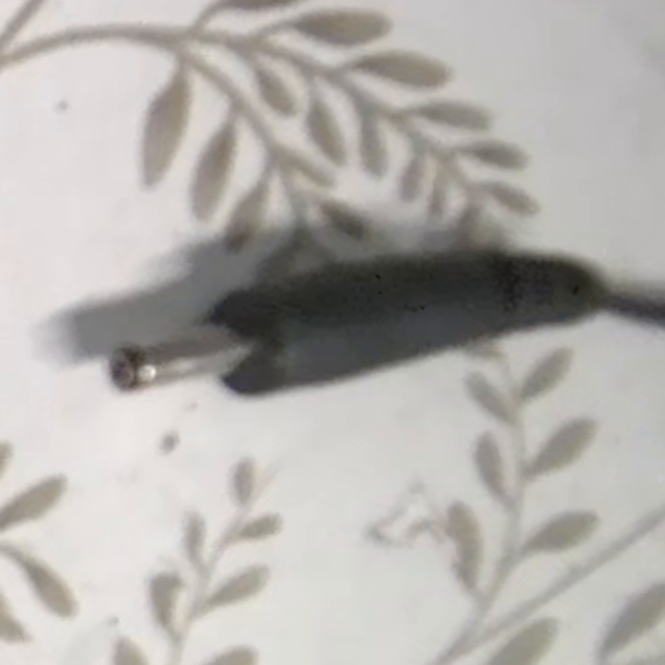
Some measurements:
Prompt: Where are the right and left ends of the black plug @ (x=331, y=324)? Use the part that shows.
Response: (x=603, y=272) and (x=109, y=367)

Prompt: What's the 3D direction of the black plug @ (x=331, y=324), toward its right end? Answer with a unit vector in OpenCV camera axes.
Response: x=0.80, y=-0.13, z=0.59

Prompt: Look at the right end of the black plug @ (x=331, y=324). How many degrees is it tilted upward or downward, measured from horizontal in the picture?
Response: 11 deg upward

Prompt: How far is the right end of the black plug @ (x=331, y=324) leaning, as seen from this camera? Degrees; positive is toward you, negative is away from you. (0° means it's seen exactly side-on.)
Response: -37

